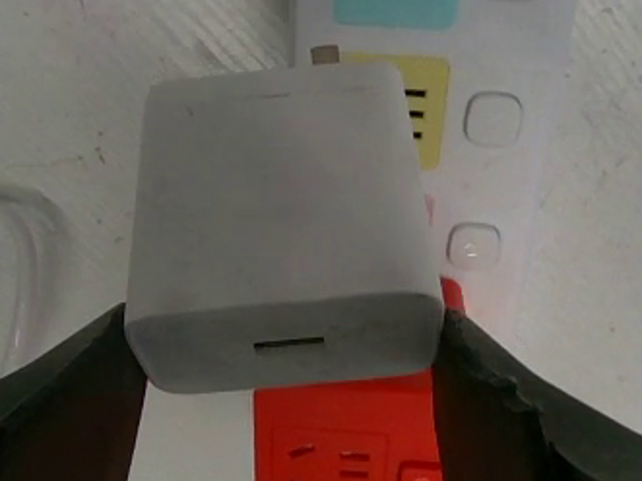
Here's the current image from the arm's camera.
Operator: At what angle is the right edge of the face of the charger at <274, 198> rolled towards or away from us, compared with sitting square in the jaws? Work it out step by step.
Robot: Normal (right, down, forward): x=-0.08, y=-0.56, z=-0.83
Line between the fingertips: x=1.00, y=0.01, z=0.00
Result: 5 degrees towards us
